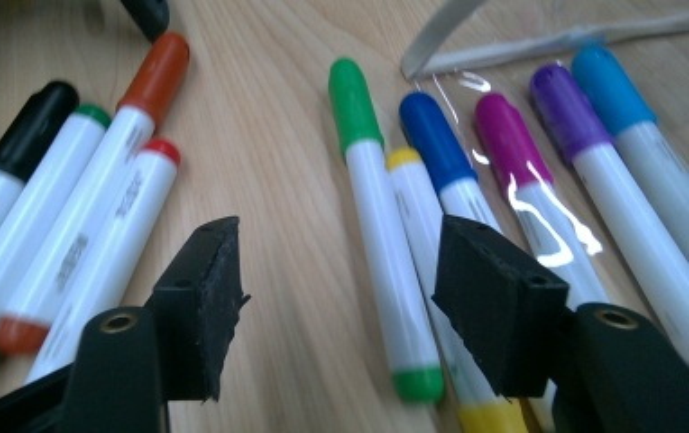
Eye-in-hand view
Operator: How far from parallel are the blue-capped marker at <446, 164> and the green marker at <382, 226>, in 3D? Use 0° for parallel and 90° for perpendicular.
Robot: 9°
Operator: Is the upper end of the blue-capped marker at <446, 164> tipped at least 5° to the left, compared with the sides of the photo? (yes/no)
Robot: yes
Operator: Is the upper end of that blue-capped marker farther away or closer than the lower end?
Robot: farther away
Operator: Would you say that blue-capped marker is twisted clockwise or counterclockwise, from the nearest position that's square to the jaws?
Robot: counterclockwise
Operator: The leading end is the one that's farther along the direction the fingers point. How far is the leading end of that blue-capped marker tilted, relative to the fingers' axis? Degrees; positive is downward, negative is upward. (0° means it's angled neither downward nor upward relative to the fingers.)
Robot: -44
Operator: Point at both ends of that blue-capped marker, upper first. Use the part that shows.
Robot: <407, 95> and <485, 235>
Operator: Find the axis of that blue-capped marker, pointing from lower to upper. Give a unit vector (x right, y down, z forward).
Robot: x=-0.32, y=-0.85, z=0.43
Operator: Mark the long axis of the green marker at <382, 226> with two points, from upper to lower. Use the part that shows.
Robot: <341, 58> and <423, 403>
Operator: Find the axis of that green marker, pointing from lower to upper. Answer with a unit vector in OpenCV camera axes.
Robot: x=-0.17, y=-0.89, z=0.41
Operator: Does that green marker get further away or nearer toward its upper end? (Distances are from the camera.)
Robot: further away
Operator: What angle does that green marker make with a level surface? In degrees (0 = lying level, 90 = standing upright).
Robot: 1°
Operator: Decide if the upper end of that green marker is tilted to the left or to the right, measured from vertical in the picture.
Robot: to the left
